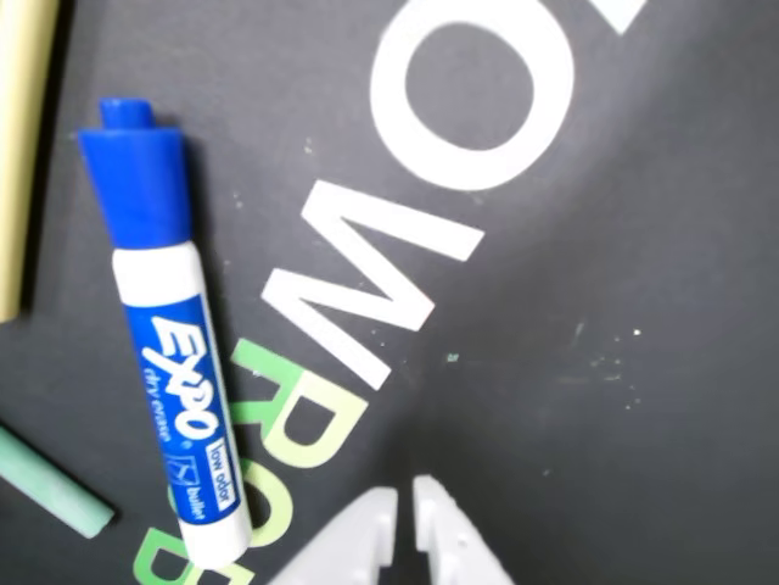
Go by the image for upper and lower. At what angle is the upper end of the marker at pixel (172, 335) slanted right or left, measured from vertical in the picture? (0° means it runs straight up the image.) Left by 13 degrees.
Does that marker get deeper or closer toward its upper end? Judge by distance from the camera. Closer.
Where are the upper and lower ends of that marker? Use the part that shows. (120, 99) and (225, 565)
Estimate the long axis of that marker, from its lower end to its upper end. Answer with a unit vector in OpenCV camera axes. x=-0.02, y=-0.94, z=-0.35
